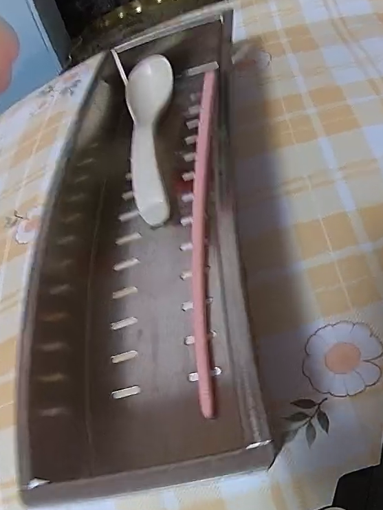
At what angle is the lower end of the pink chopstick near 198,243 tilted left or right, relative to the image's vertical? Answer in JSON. {"direction": "none", "degrees": 0}
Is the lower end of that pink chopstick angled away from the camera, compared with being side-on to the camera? no
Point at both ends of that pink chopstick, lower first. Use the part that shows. 209,417 and 212,70
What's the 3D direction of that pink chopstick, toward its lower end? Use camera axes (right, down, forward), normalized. x=0.01, y=0.81, z=-0.59
